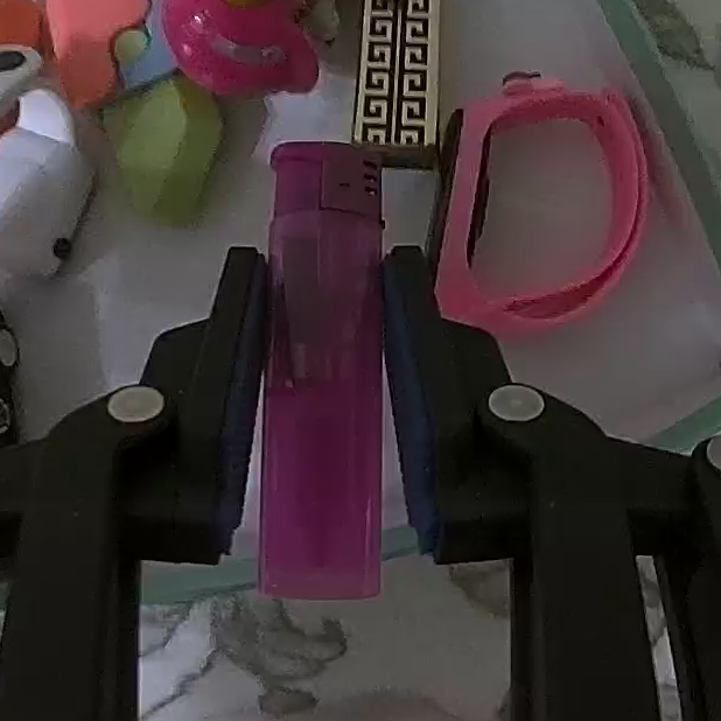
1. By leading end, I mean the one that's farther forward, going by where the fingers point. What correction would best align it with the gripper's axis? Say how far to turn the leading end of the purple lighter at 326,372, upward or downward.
Turn it 47 deg down.
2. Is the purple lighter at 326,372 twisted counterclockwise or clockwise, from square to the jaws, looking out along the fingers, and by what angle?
1 deg CW.
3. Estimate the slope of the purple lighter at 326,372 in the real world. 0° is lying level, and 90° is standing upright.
2 deg.
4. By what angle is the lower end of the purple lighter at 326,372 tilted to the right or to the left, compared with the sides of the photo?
1 deg left.
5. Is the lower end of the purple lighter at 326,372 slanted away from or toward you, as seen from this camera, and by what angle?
5 deg toward.
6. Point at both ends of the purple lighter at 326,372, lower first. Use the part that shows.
321,598 and 329,142
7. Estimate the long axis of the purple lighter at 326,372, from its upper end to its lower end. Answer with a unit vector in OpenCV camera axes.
(0.00, 1.00, -0.09)
